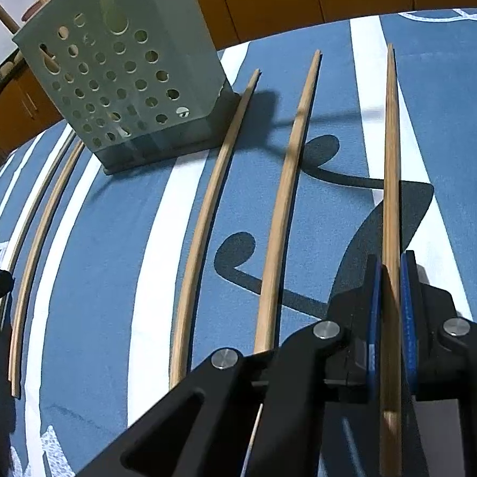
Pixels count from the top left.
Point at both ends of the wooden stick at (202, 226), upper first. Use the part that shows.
(258, 70) and (176, 389)

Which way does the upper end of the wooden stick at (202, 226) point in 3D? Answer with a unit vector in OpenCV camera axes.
[0.18, -0.86, 0.49]

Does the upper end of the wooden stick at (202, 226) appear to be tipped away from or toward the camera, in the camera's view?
away from the camera

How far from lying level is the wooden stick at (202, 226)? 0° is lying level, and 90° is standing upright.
0°

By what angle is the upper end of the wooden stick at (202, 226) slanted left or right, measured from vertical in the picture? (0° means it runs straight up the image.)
right by 14°

